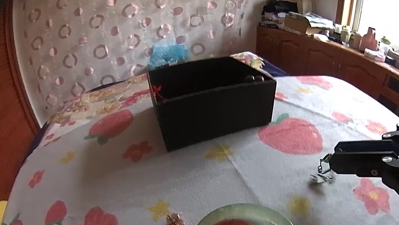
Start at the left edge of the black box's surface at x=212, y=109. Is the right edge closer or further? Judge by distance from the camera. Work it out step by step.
Normal (right, down, forward): (0.31, 0.43, -0.85)
Result: Further.
